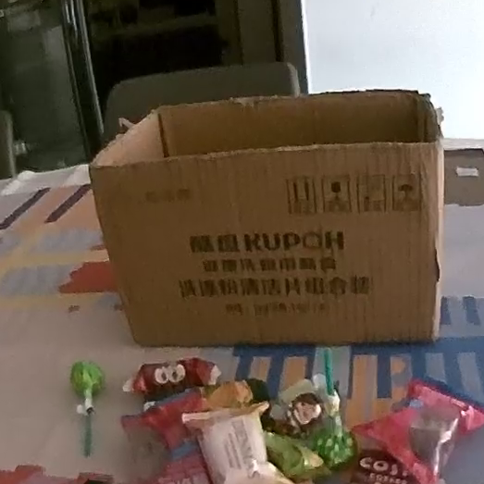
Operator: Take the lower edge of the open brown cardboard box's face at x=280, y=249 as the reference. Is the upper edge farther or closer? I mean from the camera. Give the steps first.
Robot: Normal (right, down, forward): [-0.22, 0.48, -0.85]
Result: closer
